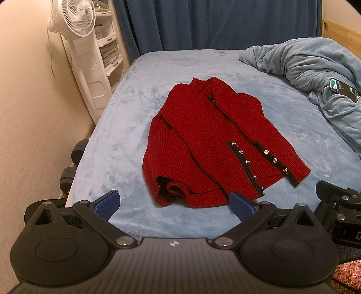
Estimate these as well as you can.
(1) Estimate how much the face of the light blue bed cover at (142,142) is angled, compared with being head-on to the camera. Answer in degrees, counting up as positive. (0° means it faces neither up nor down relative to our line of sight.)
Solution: 48
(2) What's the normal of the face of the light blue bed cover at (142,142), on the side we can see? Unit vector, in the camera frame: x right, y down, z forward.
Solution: x=-0.06, y=-0.70, z=-0.71
